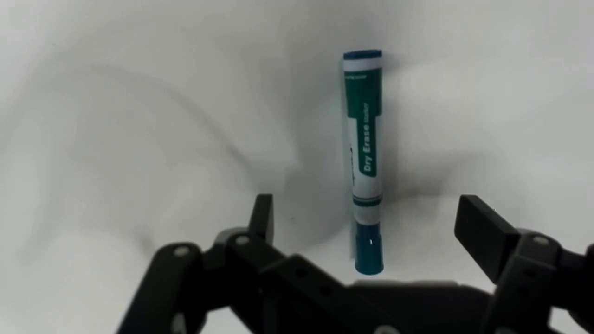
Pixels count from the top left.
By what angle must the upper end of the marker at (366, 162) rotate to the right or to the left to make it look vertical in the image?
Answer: turn it 1 degree to the right
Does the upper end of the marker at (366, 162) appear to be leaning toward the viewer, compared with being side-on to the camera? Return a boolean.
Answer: true
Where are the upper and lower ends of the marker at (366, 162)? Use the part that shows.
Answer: (364, 50) and (368, 274)
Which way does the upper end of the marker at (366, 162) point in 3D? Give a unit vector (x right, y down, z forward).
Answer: (-0.10, -0.89, -0.43)
